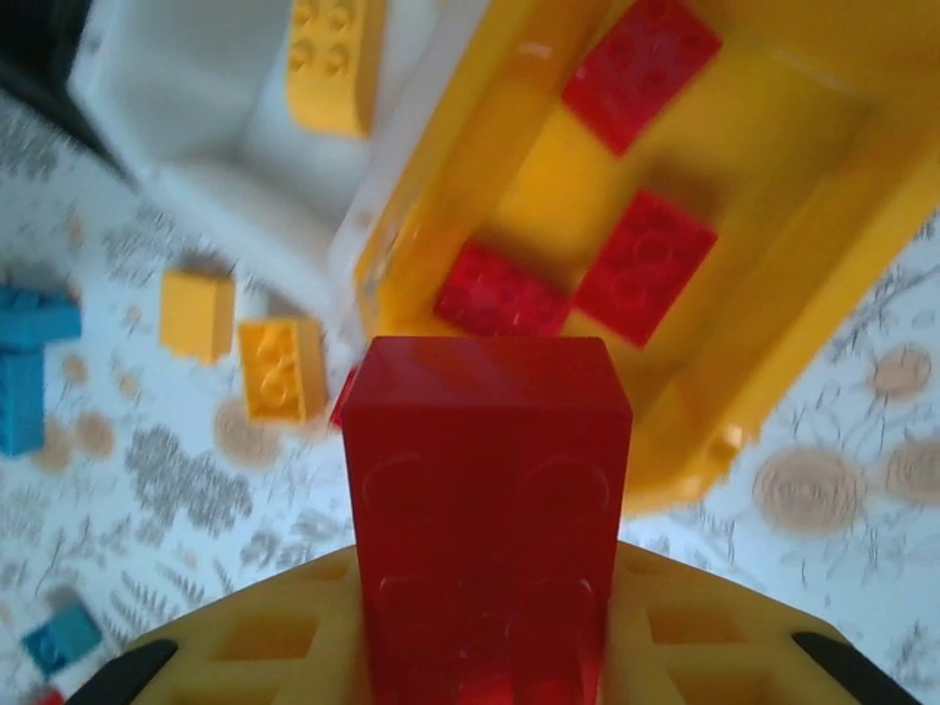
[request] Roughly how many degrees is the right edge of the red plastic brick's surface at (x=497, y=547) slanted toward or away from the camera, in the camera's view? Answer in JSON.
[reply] {"direction": "none", "degrees": 0}
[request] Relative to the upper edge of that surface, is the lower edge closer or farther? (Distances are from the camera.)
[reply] Farther.
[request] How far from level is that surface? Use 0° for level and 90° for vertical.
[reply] 17 degrees.
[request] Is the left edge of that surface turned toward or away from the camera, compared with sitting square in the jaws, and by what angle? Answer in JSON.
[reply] {"direction": "away", "degrees": 2}
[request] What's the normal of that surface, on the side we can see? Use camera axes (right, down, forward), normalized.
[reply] (-0.03, 0.37, -0.93)
